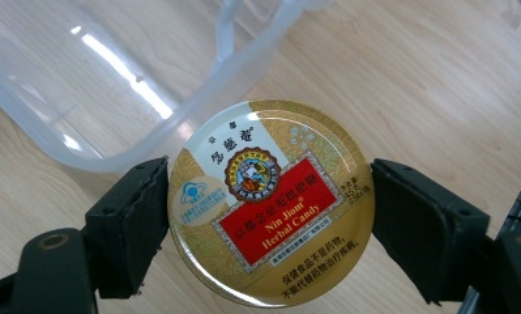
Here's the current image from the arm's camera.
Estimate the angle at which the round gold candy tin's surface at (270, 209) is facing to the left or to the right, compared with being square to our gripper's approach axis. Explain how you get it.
Normal (right, down, forward): (0.12, -0.05, -0.99)
Fingers: (-0.06, -0.31, 0.95)
Result: 3° right

